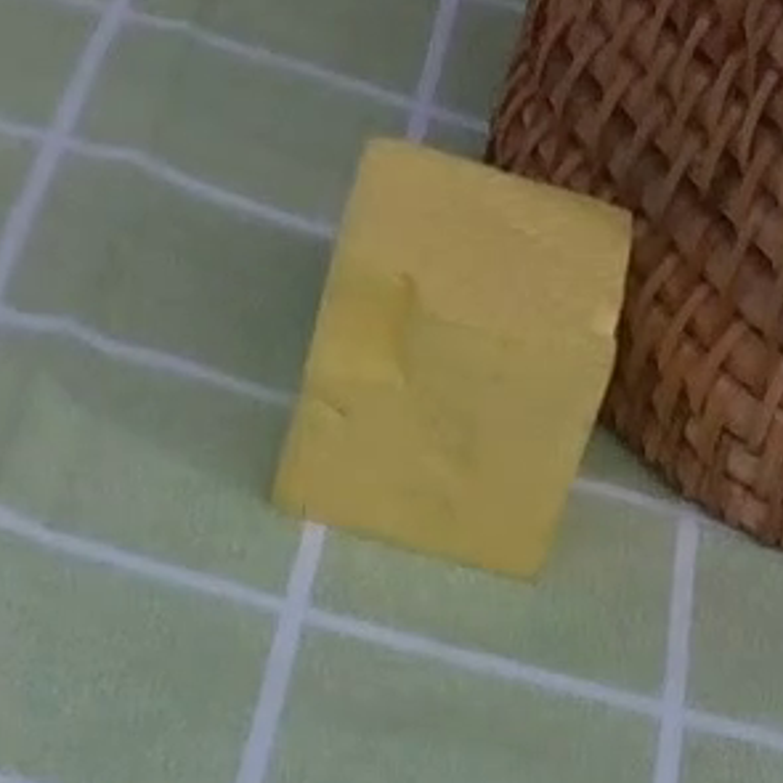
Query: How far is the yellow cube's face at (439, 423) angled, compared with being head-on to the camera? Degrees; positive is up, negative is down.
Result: -35
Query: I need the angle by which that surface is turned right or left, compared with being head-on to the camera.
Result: Left by 8°
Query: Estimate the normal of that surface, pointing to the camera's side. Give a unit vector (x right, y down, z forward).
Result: [-0.13, 0.56, -0.82]
